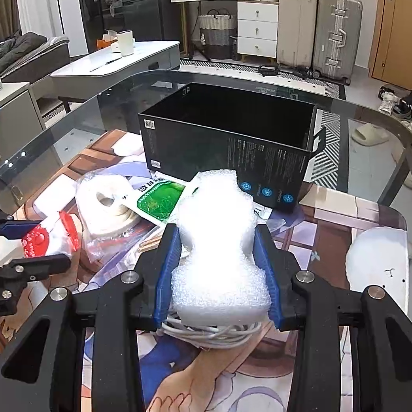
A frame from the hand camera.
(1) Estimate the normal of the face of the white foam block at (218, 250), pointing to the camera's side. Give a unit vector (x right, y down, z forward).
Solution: (-0.13, -0.75, -0.64)
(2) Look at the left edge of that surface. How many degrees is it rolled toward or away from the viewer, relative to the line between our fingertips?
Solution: 6° away from the viewer
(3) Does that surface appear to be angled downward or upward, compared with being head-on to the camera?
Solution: upward
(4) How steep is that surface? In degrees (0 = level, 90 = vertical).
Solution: 11°
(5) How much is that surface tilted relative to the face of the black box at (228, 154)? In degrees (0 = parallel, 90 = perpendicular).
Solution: 88°
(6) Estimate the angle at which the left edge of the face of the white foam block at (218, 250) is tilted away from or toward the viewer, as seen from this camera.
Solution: 7° away from the viewer
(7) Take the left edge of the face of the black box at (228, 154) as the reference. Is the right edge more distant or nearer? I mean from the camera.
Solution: nearer
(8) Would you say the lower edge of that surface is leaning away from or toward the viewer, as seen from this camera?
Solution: away from the viewer
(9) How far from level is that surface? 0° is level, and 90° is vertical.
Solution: 86°
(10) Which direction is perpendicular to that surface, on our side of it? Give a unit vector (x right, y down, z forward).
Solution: (-0.43, 0.66, -0.62)
